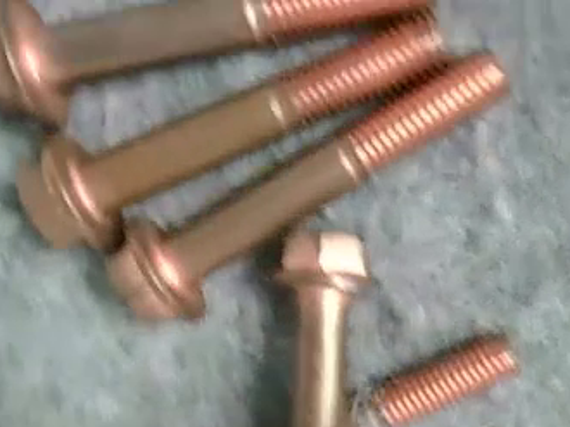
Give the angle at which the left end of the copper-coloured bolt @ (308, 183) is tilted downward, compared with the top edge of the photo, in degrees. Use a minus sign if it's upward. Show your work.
Ends: left (122, 298); right (499, 64)
Result: 32
